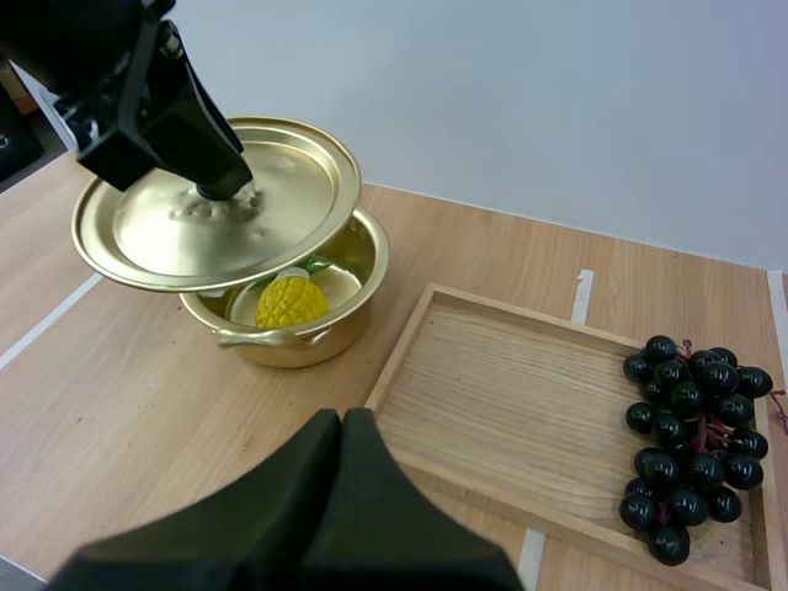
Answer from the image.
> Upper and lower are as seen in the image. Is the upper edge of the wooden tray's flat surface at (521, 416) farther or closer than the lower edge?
Farther
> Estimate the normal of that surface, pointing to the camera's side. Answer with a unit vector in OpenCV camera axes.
x=-0.03, y=-0.67, z=-0.74
